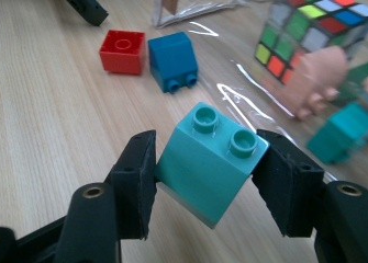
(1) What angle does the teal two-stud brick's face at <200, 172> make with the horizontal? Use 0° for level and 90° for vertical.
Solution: 49 deg
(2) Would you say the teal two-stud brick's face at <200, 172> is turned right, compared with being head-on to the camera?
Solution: no
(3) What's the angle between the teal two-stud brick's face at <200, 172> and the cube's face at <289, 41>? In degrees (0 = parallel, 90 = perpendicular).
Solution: 43 deg
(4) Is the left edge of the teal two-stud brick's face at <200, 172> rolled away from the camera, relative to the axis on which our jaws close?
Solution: yes
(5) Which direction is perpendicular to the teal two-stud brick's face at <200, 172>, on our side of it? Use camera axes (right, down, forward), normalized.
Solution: (-0.50, 0.06, -0.86)
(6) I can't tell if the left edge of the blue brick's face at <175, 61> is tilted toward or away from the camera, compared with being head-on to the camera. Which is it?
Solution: toward the camera
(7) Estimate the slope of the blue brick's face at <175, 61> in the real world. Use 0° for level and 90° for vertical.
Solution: 43 deg
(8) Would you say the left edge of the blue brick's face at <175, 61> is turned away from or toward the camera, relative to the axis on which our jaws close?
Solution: toward the camera
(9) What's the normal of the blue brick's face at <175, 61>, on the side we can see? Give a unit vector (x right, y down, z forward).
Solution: (0.31, 0.12, -0.94)
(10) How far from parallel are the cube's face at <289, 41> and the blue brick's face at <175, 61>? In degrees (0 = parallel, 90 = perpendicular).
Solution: 86 deg
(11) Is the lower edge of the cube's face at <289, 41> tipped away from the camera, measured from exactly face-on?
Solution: yes
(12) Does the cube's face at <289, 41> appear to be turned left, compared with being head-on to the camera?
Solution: yes
